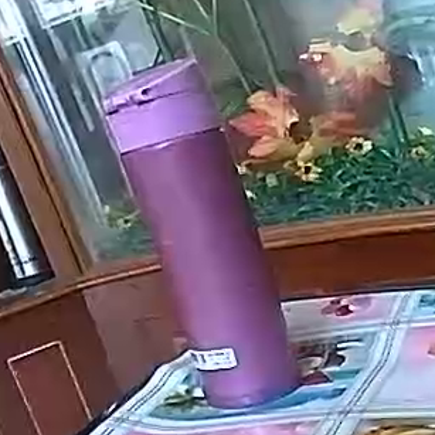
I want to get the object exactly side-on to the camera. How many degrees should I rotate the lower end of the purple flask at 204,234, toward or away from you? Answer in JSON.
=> {"turn": "toward", "degrees": 6}
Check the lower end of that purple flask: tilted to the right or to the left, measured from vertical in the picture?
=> Right
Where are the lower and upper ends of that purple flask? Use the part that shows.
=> 257,404 and 143,69
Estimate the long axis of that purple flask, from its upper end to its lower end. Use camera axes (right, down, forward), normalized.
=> (0.28, 0.96, 0.08)
